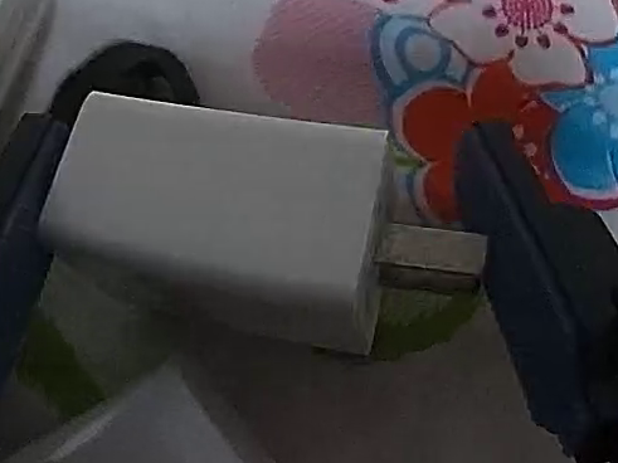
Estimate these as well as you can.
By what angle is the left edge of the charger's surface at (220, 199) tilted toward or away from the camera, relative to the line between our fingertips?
8° away
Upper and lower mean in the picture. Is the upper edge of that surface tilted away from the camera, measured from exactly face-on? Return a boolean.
true
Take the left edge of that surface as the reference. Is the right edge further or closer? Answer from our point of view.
closer
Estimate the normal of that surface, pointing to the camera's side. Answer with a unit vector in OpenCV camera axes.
x=-0.08, y=-0.35, z=-0.93
